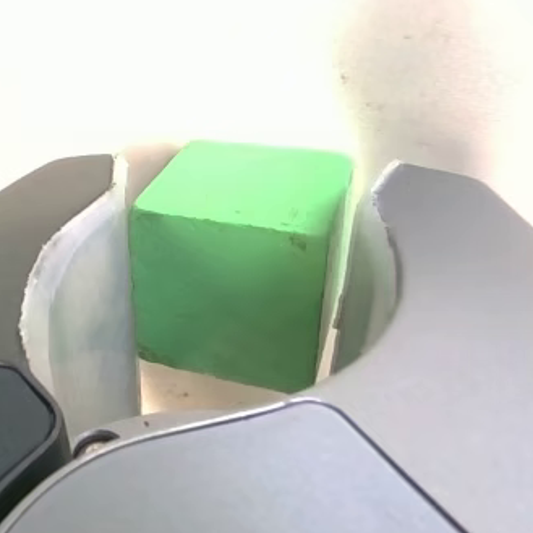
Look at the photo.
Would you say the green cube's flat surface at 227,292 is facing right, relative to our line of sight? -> no
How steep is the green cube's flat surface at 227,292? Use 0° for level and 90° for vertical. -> 4°
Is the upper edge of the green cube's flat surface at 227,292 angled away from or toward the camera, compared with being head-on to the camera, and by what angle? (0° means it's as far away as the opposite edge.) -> toward by 30°
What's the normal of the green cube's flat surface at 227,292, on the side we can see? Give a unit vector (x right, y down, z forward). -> (-0.21, 0.45, -0.87)
